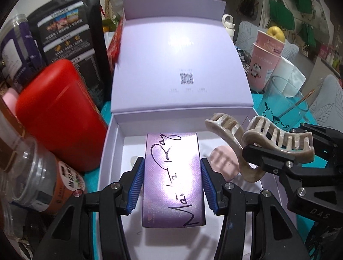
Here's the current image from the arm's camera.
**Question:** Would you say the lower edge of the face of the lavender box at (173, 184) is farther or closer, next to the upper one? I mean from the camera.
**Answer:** Closer

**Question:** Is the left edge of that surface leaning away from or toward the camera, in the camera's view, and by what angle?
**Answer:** Toward the camera by 2°

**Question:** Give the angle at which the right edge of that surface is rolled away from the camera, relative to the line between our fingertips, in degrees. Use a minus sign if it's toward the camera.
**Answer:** 0

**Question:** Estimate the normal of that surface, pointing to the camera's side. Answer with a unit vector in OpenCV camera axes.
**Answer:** (0.02, -0.56, -0.83)

